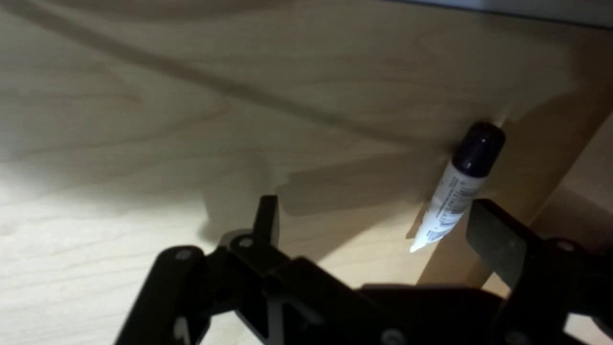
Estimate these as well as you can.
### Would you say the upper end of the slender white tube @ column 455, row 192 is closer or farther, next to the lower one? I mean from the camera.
Closer

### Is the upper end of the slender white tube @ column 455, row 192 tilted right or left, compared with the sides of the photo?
Right

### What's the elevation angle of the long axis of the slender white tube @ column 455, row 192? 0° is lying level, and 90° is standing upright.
1 degree

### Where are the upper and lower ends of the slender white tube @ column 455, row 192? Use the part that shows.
column 495, row 124 and column 418, row 256

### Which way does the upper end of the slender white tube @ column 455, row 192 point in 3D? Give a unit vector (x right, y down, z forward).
x=0.17, y=-0.77, z=-0.62

